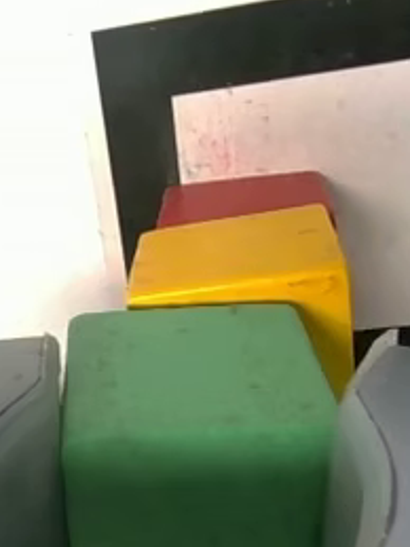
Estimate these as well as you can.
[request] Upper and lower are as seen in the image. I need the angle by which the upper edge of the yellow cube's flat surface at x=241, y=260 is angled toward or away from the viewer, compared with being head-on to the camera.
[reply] 69 degrees away from the viewer
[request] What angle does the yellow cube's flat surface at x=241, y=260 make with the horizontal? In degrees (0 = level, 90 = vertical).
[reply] 89 degrees
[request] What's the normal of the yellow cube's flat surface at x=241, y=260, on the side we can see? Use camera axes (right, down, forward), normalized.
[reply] x=-0.07, y=-0.93, z=-0.36
